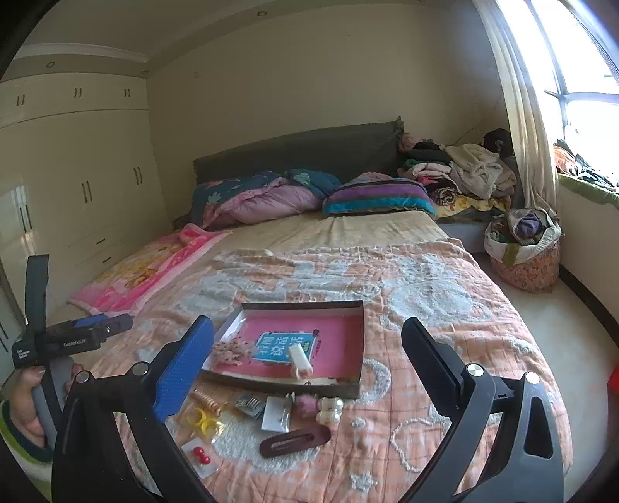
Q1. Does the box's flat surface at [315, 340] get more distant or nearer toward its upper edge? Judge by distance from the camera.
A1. More distant

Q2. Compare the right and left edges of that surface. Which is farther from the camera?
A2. Left

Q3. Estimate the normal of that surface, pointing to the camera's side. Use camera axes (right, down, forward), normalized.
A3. x=-0.16, y=-0.92, z=-0.36

